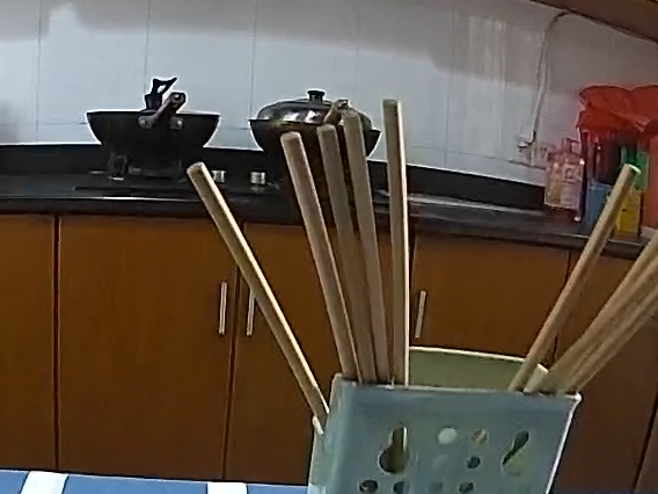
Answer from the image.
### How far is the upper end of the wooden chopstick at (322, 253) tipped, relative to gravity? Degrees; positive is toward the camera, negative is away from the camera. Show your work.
Ends: upper (288, 132); lower (352, 376)
Axis, lower to upper (right, down, forward): x=-0.21, y=-0.85, z=-0.49
Up: x=0.11, y=-0.99, z=-0.12
Result: 24

